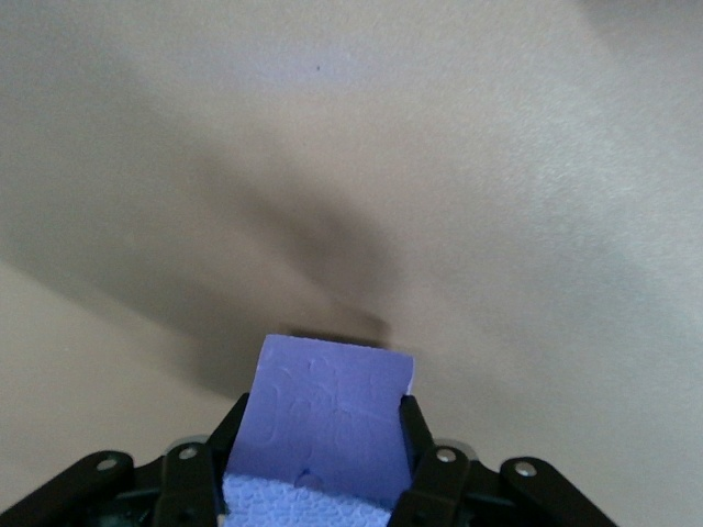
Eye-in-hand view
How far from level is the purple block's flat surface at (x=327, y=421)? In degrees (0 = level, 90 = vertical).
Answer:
83 deg
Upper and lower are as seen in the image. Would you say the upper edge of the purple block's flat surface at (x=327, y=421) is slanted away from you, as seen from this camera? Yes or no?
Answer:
Yes
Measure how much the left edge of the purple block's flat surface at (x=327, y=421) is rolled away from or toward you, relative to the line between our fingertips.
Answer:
9 deg toward me
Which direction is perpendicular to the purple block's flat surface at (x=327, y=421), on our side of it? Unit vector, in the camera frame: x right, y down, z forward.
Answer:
x=0.13, y=-0.82, z=-0.56
